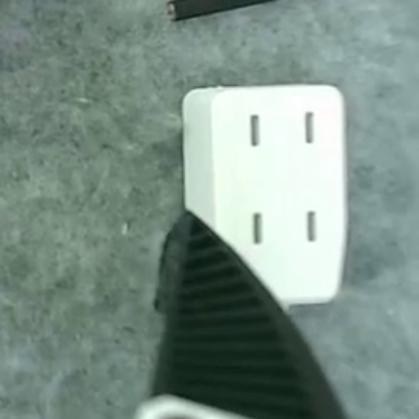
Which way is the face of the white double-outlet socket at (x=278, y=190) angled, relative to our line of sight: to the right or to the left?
Right
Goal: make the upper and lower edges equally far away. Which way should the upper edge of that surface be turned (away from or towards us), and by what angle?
Turn it 9° away from us
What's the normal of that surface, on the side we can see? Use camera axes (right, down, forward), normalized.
x=0.37, y=0.16, z=-0.92
